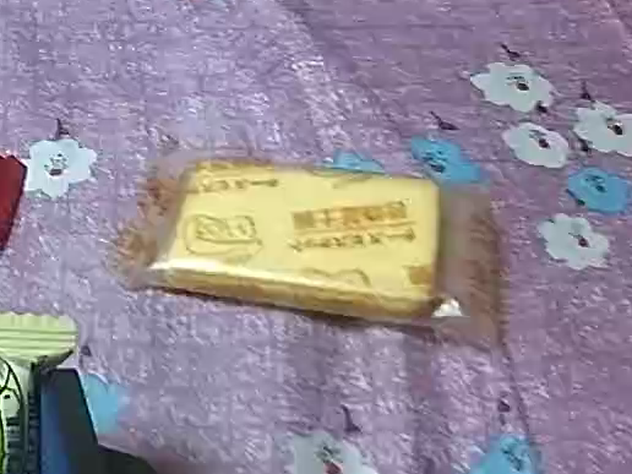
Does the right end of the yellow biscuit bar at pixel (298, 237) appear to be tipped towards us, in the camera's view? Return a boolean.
true
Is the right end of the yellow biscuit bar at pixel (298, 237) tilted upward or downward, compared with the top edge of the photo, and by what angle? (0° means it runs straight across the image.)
downward by 10 degrees
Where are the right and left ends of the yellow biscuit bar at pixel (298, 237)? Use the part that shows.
(443, 262) and (152, 212)
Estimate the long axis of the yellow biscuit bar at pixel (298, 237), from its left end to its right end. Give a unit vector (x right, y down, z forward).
[0.97, 0.16, -0.16]
